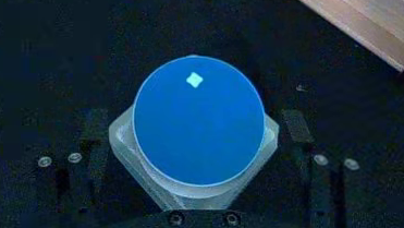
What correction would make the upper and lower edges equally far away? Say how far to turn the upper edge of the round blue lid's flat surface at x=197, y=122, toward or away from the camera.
turn it toward the camera by 19 degrees
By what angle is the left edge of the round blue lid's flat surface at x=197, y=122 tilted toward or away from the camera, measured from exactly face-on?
toward the camera by 2 degrees
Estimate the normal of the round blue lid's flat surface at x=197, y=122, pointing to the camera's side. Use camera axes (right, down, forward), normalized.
(0.04, -0.34, -0.94)
